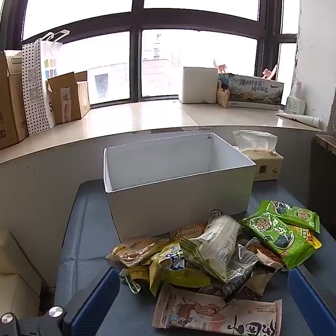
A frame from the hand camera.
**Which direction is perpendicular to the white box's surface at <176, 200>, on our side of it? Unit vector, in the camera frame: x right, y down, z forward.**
x=0.27, y=0.43, z=-0.86

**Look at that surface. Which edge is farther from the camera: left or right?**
the right edge

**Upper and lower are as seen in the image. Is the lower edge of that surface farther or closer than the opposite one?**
farther

